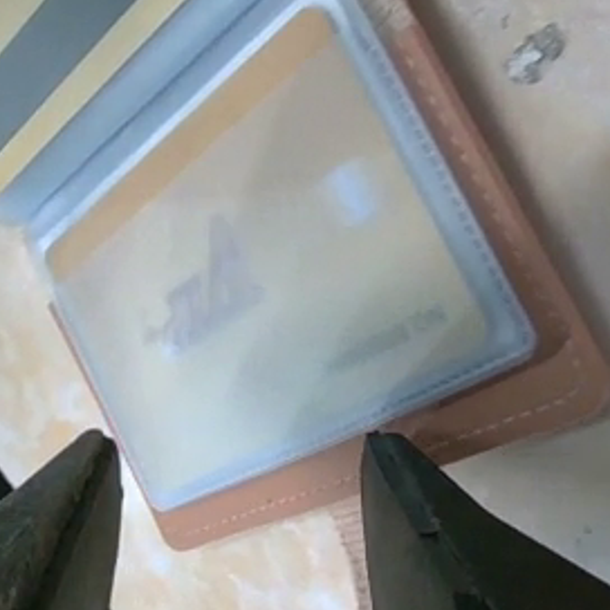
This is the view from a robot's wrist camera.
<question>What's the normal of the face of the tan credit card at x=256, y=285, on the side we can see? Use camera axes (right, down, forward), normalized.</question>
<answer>(-0.55, 0.29, -0.78)</answer>
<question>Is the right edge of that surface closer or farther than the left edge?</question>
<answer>Closer</answer>
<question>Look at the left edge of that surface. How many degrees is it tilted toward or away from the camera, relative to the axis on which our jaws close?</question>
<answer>36° away from the camera</answer>
